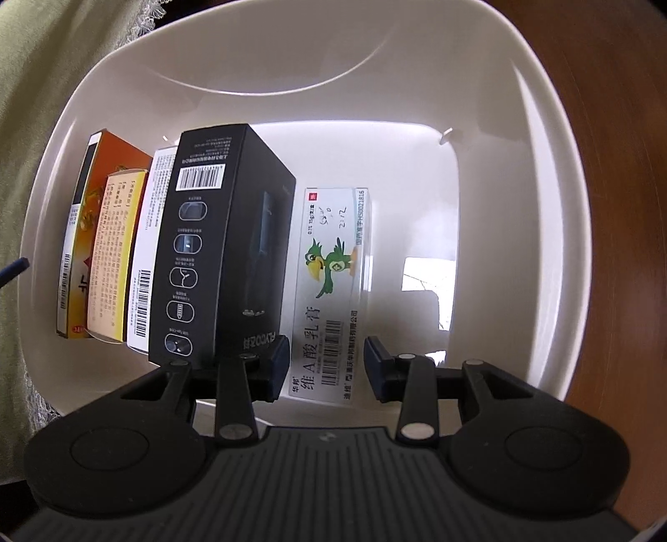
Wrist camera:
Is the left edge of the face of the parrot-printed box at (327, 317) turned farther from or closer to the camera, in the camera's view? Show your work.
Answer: Normal (right, down, forward): (-0.19, -0.14, -0.97)
Result: Farther from the camera.
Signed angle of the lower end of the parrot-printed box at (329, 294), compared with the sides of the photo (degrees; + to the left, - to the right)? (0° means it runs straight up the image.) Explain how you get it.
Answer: Ends: lower (321, 402); upper (337, 185)
Result: 4
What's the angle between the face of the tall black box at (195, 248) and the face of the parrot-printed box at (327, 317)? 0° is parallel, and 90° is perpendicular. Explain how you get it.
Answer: Normal (right, down, forward): (-0.19, -0.08, -0.98)
Other normal: (-0.19, -0.14, -0.97)
Result: 3°.
